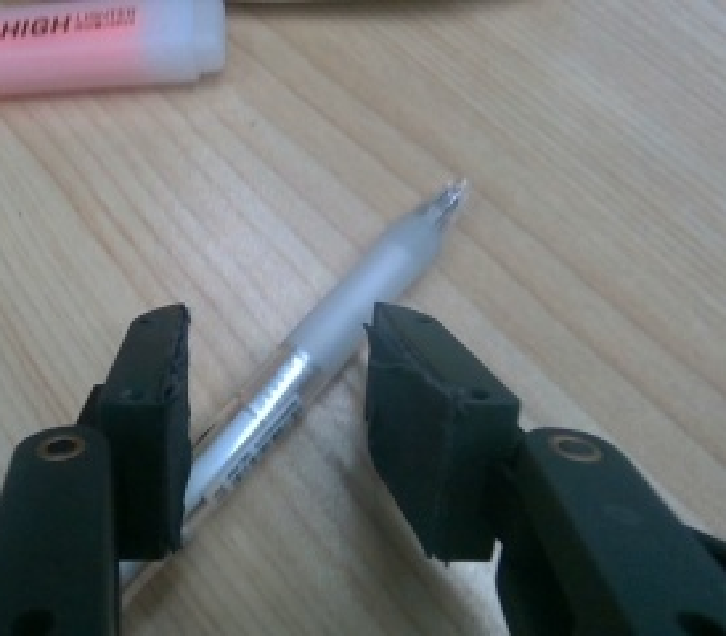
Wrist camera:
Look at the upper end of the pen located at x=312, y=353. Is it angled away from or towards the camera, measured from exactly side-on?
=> away from the camera
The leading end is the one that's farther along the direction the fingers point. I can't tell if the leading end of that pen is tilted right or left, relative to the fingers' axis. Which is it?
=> right
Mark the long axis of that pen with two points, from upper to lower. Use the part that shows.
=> x=462, y=181 and x=166, y=519
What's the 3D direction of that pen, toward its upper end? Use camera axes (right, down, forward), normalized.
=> (0.59, -0.70, 0.40)
